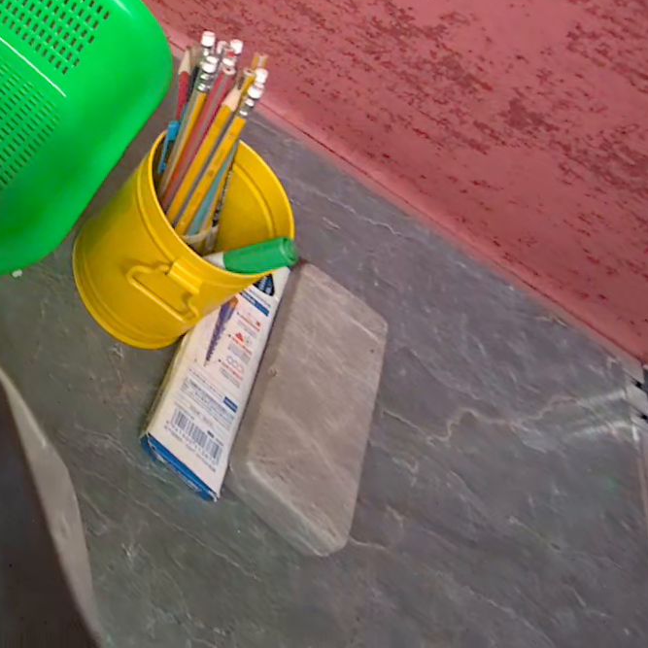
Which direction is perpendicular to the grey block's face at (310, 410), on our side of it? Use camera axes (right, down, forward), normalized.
(0.61, -0.39, -0.69)
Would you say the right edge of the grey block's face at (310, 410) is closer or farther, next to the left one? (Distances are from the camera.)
farther
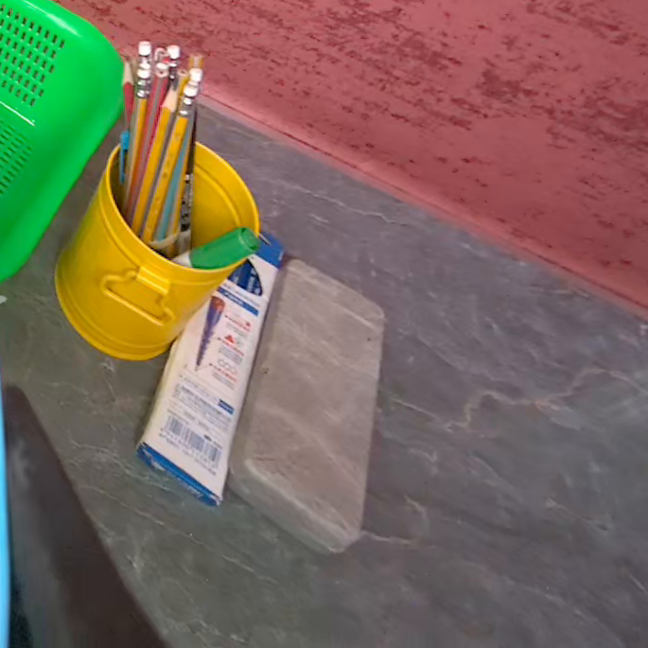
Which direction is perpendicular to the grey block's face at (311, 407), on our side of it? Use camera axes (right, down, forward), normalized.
(0.51, -0.47, -0.72)
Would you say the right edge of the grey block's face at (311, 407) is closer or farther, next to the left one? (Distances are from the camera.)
farther
